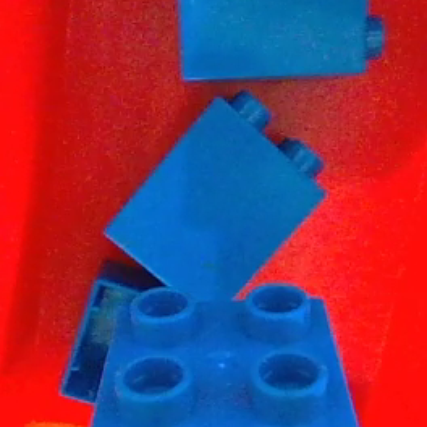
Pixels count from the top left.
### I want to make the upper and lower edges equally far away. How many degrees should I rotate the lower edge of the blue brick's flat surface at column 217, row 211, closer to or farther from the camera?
turn it closer to the camera by 9 degrees

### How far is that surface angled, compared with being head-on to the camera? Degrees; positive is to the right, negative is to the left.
1

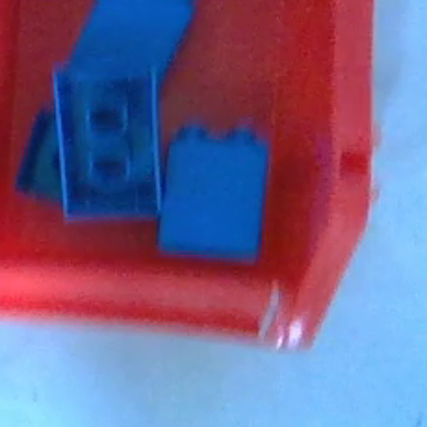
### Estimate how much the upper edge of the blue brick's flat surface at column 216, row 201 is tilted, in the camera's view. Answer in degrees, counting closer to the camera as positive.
-3

